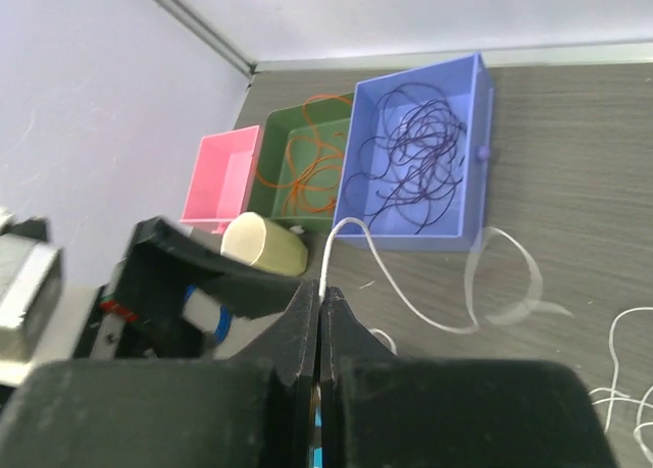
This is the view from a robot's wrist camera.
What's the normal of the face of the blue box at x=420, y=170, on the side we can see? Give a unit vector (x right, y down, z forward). (-0.55, -0.28, -0.79)
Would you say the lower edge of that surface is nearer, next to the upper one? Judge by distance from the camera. yes
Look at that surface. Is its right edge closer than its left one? yes
